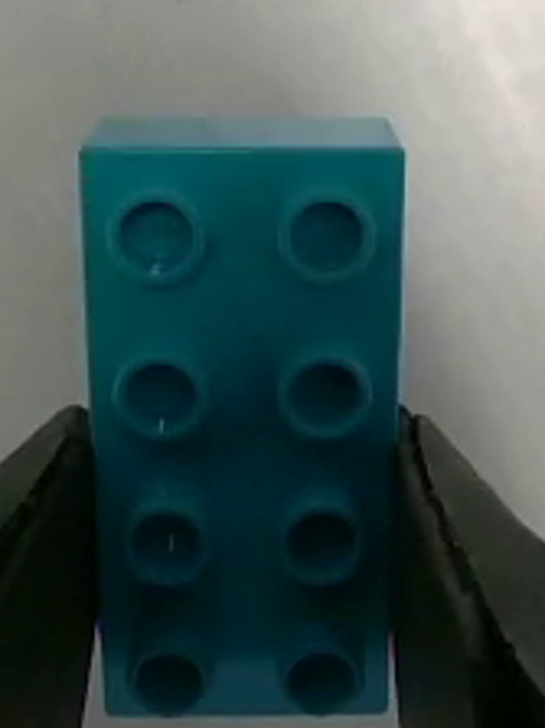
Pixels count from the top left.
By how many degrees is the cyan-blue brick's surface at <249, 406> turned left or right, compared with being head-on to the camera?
1° left
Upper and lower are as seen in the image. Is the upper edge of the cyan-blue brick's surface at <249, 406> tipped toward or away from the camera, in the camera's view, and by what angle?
20° toward the camera
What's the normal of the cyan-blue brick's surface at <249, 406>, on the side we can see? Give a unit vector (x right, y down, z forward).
(0.00, 0.31, -0.95)
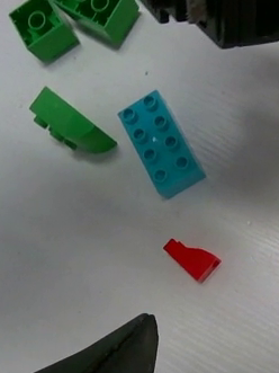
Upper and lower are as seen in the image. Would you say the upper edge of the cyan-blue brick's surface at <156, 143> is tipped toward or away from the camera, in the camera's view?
Away from the camera
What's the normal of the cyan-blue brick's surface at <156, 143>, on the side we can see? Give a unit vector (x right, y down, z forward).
(-0.41, -0.25, -0.88)
